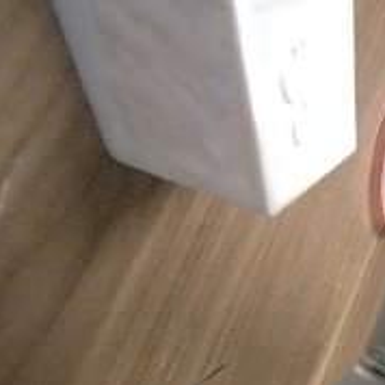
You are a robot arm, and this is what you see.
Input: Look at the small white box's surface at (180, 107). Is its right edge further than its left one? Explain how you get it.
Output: Normal (right, down, forward): [-0.66, 0.45, -0.60]
Result: no
